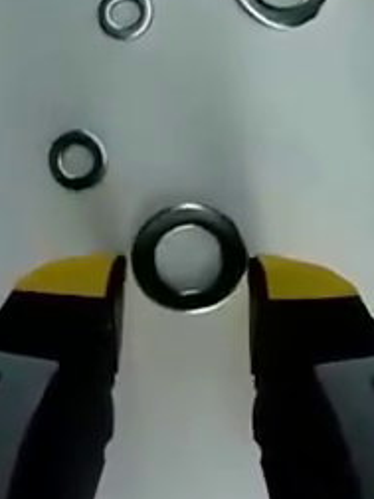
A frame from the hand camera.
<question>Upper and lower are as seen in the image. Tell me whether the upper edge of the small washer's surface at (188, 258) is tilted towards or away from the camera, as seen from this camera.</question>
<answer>towards</answer>
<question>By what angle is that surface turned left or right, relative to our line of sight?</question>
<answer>right by 2 degrees</answer>
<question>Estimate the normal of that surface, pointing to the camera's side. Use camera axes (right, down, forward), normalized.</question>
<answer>(0.03, 0.14, -0.99)</answer>
